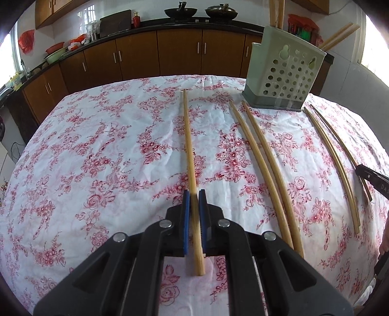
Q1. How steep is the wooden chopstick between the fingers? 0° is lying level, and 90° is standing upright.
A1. 1°

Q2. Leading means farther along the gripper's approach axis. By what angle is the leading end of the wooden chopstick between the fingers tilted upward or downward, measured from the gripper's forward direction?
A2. 36° up

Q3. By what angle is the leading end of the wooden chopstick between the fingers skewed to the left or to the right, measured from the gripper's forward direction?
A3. 5° left

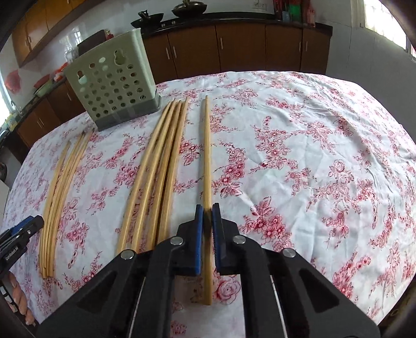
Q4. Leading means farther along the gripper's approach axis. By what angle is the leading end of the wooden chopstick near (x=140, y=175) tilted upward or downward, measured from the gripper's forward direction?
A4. 39° up

